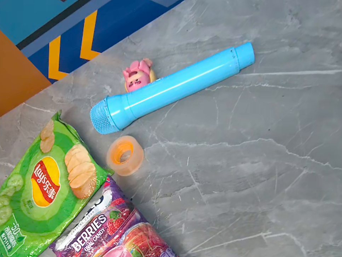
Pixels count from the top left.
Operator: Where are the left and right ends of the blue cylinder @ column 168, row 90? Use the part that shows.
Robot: column 92, row 124 and column 253, row 51
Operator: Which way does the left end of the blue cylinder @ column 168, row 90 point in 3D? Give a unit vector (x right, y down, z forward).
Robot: (-0.94, 0.34, 0.08)
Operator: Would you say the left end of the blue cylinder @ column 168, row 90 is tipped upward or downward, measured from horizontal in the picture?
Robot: down
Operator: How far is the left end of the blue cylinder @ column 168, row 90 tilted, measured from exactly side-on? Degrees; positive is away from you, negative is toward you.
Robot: 2
